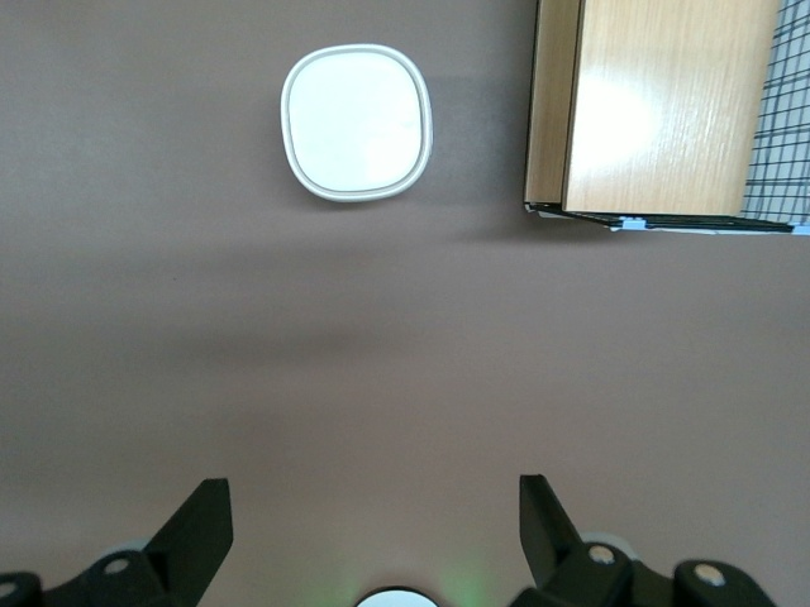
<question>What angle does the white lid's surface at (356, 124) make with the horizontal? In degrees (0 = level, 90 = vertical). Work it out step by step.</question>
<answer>Normal (right, down, forward): (0.03, 0.21, -0.98)
Up: (0.00, 0.24, -0.97)
Result: 2°</answer>
